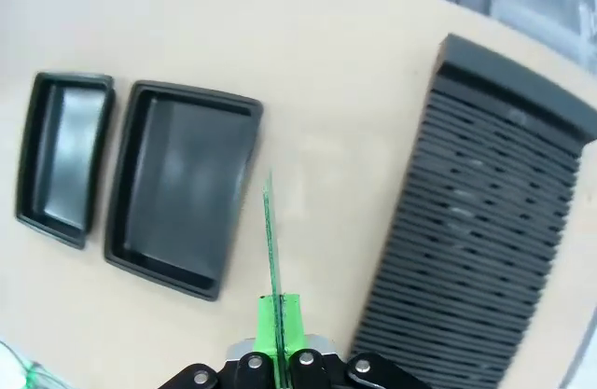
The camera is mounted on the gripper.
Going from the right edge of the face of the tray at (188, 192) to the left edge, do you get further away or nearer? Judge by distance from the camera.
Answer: further away
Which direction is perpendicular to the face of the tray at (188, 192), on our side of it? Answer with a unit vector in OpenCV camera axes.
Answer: [-0.10, 0.05, -0.99]
